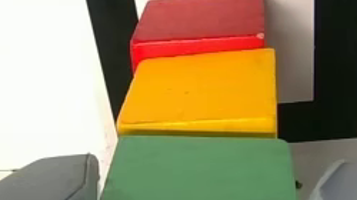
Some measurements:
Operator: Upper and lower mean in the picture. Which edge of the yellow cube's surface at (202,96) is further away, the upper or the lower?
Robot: the upper edge
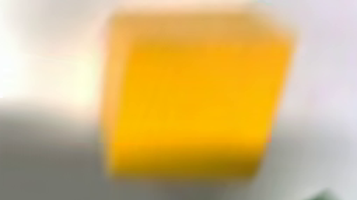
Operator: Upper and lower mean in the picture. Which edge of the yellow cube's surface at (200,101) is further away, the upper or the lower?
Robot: the lower edge
